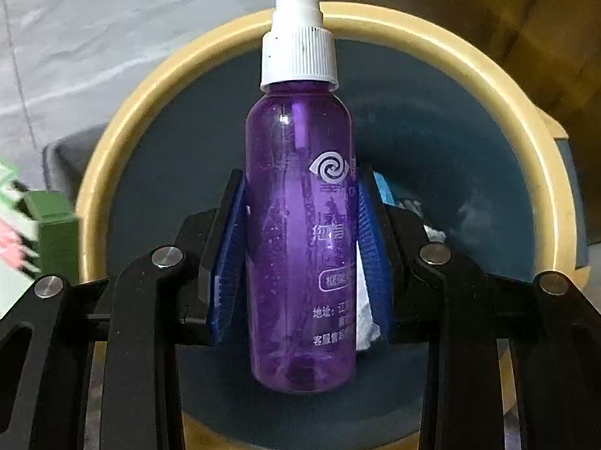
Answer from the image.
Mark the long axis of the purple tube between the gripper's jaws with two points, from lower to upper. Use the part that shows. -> [302, 393] and [299, 80]
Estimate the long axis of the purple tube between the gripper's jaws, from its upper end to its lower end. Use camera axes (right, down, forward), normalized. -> x=0.01, y=0.99, z=0.13
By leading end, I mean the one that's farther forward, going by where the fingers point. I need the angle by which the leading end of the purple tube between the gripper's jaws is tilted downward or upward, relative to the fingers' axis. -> 62° up
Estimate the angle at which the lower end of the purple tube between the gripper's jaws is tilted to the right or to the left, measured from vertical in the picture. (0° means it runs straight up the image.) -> 1° right
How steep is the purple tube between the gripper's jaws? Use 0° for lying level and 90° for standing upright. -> 14°
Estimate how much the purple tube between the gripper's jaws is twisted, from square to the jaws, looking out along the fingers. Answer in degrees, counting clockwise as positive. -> -1
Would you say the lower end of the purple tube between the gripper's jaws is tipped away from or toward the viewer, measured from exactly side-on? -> away
